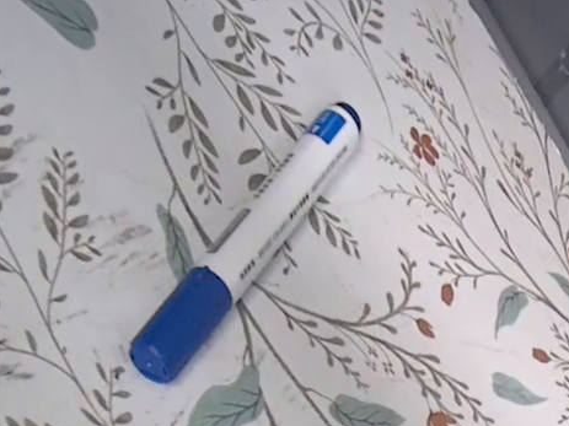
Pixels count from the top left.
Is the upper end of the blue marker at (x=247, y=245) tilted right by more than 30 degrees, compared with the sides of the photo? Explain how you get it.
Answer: Ends: upper (x=355, y=111); lower (x=142, y=374)
Result: Yep.
